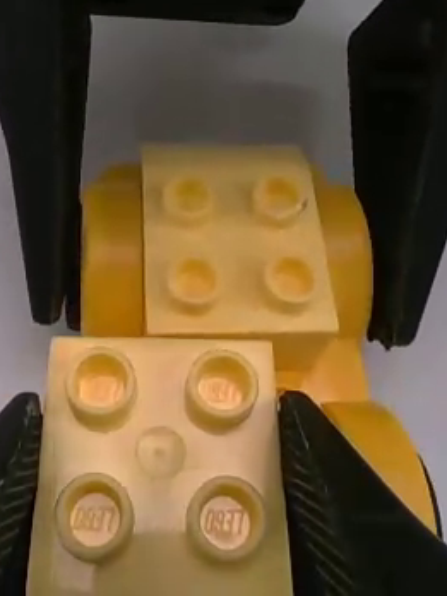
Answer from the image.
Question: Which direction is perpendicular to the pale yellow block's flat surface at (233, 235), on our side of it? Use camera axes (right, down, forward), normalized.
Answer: x=0.11, y=-0.35, z=-0.93

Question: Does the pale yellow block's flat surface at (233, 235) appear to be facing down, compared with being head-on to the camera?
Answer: Nope

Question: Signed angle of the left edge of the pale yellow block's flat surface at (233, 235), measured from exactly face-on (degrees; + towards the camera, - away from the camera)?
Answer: 8

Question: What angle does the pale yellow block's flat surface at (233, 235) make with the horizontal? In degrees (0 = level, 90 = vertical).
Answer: 5 degrees

